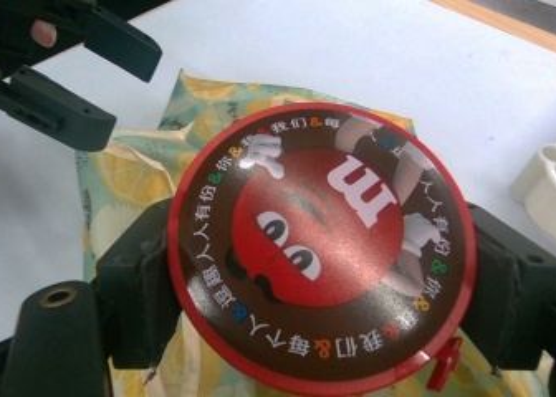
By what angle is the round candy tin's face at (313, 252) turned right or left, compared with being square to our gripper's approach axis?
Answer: 1 deg right
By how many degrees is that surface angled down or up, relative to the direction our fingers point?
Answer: 41 deg up
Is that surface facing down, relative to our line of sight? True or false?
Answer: false
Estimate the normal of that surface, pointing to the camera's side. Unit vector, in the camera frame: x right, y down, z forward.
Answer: (0.02, -0.39, -0.92)
